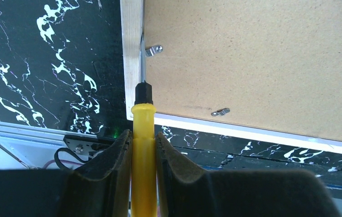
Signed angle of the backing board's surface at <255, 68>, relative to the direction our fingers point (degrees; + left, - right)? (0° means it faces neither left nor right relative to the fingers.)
10

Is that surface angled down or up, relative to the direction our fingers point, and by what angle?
2 degrees down

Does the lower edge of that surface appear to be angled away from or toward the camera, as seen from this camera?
away from the camera

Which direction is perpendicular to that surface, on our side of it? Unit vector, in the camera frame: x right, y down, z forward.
x=-0.10, y=0.77, z=-0.63

